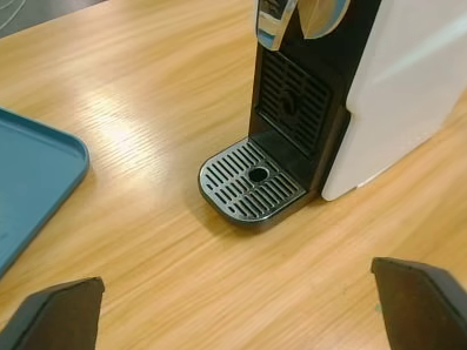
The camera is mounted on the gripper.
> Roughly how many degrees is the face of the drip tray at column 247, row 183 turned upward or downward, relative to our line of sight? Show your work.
Normal (right, down, forward): (0.06, -0.67, -0.74)
Result: 41 deg up
